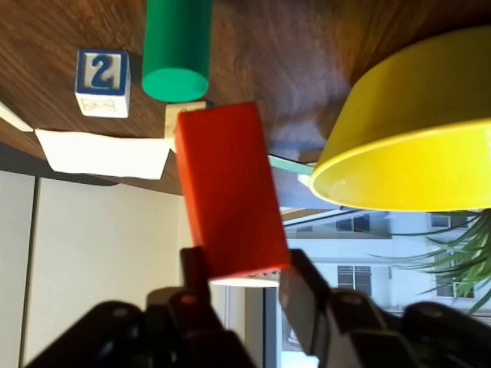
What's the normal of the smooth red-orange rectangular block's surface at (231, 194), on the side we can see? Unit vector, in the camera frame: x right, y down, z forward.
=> (0.19, -0.27, -0.94)
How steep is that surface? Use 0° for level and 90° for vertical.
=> 90 deg.
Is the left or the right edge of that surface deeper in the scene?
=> The right edge.
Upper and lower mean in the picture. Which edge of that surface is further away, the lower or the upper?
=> The upper edge.
